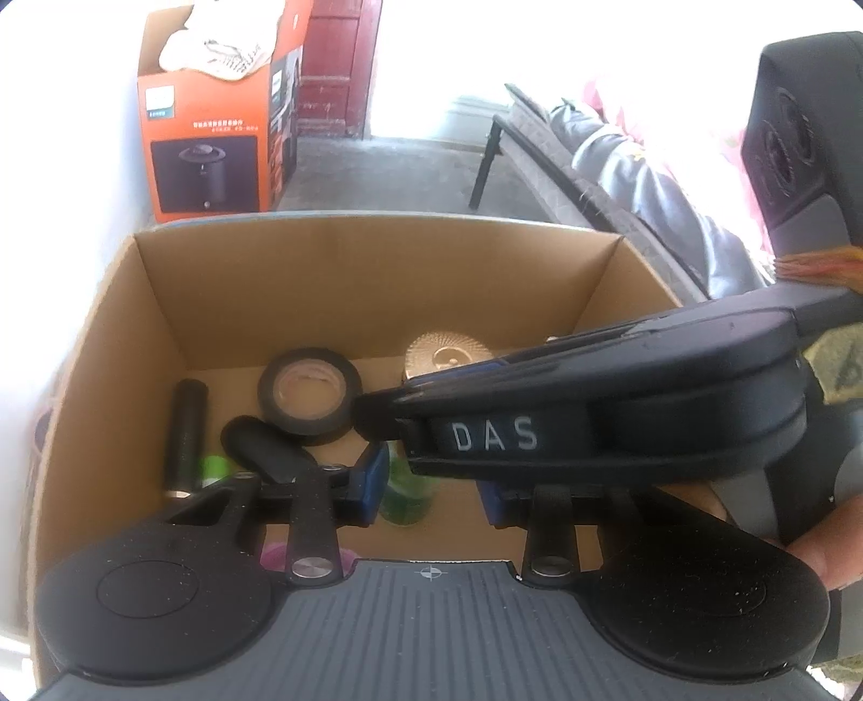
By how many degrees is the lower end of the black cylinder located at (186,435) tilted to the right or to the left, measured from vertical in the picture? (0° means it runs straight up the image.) 5 degrees to the left.
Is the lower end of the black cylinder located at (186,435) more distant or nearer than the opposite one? Nearer.
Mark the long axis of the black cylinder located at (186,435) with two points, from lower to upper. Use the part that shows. (183,492) and (192,378)
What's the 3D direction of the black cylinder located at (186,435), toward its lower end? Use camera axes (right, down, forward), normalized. [0.23, 0.76, -0.60]
